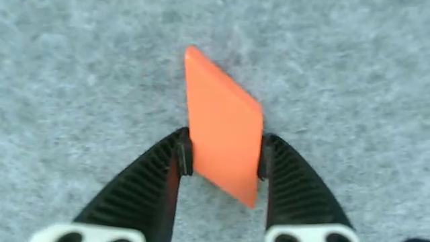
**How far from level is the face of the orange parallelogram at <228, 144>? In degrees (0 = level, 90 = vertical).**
4°

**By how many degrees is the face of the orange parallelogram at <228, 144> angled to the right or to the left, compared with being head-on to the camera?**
to the left by 6°

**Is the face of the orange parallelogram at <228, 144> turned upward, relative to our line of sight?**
no

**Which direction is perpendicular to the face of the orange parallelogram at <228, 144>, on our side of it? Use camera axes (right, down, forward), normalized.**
(-0.12, 0.54, -0.84)

